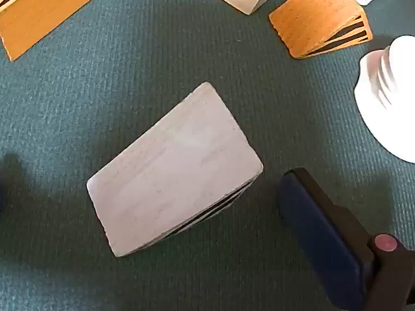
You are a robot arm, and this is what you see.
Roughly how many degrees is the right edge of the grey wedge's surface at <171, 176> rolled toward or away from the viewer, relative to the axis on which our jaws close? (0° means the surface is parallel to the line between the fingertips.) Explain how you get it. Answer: Normal (right, down, forward): [-0.48, -0.05, -0.88]
Line between the fingertips: [0.98, -0.02, 0.21]
Result: 40° toward the viewer
